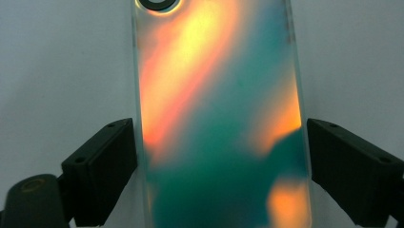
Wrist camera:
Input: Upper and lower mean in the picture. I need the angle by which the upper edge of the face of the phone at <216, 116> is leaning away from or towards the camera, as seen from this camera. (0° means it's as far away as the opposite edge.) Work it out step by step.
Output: Normal (right, down, forward): (0.03, -0.07, -1.00)
Result: Away from the camera by 3°.
